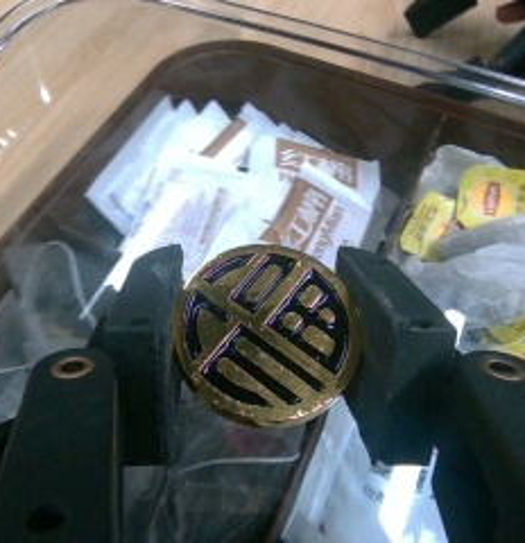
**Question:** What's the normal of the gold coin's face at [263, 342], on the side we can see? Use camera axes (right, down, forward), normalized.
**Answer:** x=0.00, y=-0.49, z=-0.87

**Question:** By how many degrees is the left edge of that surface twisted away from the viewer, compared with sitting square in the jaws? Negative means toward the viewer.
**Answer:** 5

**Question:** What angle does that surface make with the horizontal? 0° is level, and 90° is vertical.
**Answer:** 4 deg

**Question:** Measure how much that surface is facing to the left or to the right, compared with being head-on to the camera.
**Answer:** right by 1 deg

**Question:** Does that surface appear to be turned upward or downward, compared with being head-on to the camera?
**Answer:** up

